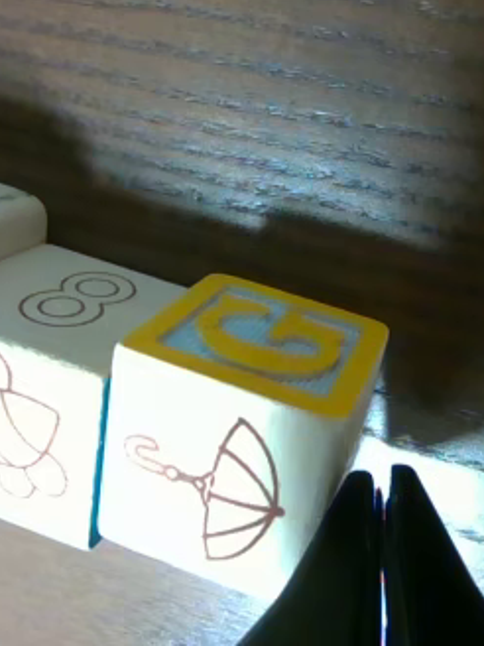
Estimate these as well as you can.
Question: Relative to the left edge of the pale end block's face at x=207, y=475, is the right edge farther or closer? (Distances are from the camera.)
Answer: closer

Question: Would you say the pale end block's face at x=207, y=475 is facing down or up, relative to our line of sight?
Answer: down

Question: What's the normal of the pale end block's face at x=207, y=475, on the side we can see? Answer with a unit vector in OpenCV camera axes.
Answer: (-0.36, 0.35, -0.87)

